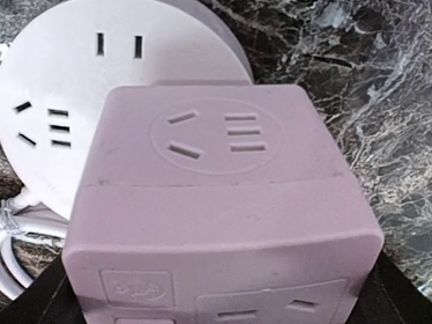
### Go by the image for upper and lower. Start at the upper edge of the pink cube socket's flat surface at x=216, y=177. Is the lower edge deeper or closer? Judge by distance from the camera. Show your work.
Normal (right, down, forward): [0.05, -0.77, -0.64]
Result: closer

